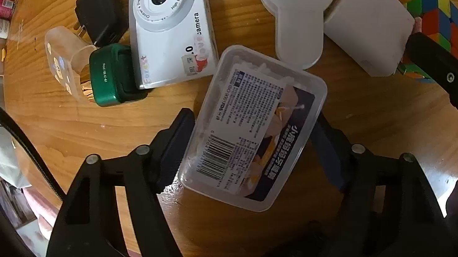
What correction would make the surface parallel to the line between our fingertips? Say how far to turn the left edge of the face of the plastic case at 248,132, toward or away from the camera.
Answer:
0°
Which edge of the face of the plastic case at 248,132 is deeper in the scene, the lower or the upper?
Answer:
the lower edge
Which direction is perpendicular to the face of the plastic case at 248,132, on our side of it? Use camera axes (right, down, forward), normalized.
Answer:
(-0.08, 0.22, -0.97)
